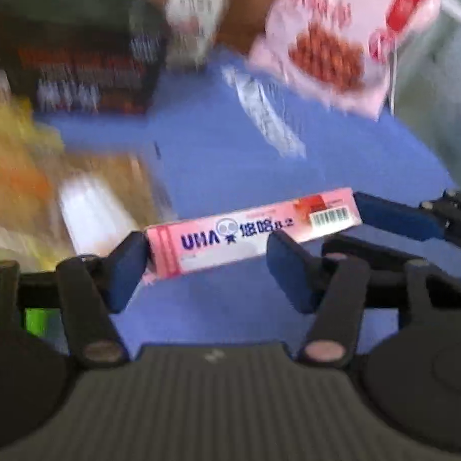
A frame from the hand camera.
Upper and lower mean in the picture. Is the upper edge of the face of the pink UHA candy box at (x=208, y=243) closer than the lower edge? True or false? false
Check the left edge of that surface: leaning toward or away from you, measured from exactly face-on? toward me
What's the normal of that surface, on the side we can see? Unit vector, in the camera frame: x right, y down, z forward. [0.44, -0.36, -0.82]
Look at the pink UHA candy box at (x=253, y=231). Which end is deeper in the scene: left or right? the right end
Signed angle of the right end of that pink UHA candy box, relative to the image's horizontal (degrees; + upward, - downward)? 14
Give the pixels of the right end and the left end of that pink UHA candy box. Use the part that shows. (x=356, y=202) and (x=149, y=255)
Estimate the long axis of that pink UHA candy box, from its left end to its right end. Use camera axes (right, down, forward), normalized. [0.84, -0.20, 0.50]
